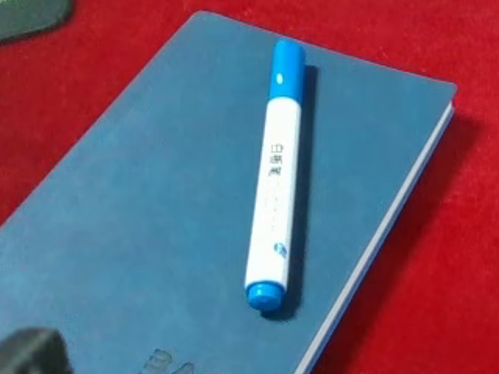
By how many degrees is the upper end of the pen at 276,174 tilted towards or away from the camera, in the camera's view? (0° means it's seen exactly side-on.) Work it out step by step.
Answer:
Ends: upper 290,40; lower 262,311
Axis, lower to upper (right, down, forward): x=0.10, y=-0.79, z=0.61
Result: 39° away from the camera
